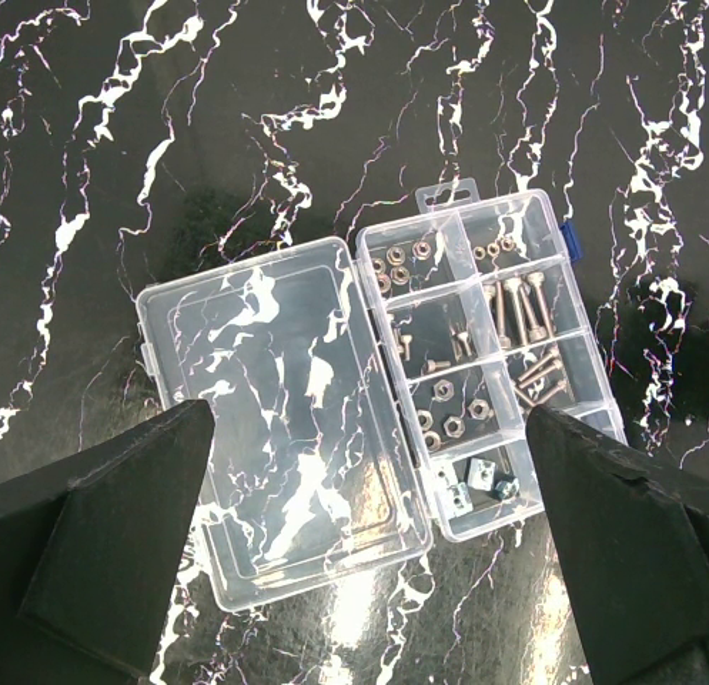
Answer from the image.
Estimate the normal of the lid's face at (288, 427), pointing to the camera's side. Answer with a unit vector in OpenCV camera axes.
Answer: x=0.14, y=-0.13, z=-0.98
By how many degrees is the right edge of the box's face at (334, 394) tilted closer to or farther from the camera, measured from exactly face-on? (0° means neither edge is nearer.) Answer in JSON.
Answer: {"direction": "farther", "degrees": 5}
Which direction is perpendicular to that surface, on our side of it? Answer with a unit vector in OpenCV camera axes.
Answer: x=0.13, y=-0.13, z=-0.98
